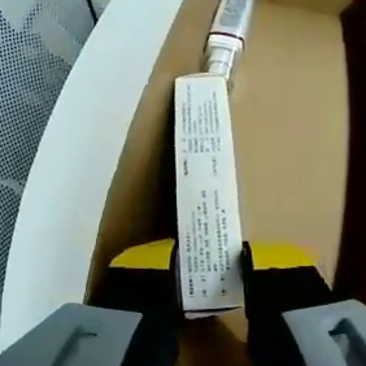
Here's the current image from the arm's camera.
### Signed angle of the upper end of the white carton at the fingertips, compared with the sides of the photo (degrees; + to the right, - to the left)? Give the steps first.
Ends: upper x=198, y=74; lower x=215, y=315
Result: -4

